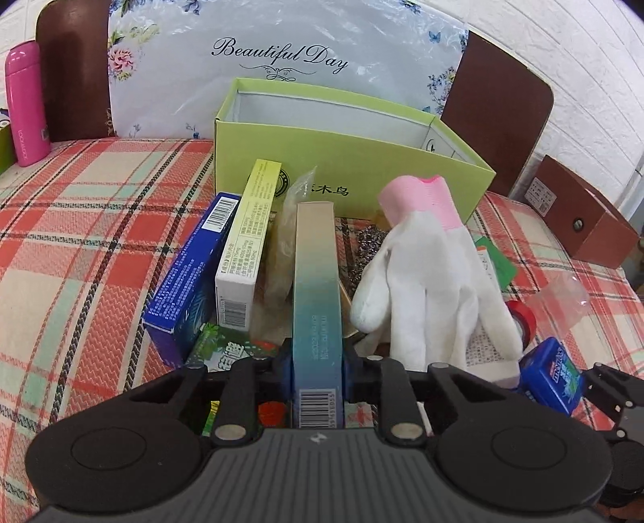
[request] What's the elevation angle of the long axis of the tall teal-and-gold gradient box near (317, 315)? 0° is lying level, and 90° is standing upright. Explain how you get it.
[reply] Ends: lower (318, 428); upper (316, 201)
Axis, upper to lower (right, down, forward): x=0.02, y=0.81, z=-0.58
Up: x=0.21, y=-0.67, z=-0.71
Result: 8°.
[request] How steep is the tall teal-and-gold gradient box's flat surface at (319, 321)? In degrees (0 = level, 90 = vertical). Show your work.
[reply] Normal (right, down, forward): x=0.00, y=-0.58, z=-0.82
Up: x=0.21, y=-0.67, z=-0.71
Result: 15°.
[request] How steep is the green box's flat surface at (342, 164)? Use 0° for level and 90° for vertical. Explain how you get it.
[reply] Normal (right, down, forward): x=0.10, y=0.77, z=-0.63
Up: x=0.21, y=-0.67, z=-0.71
Result: 87°.
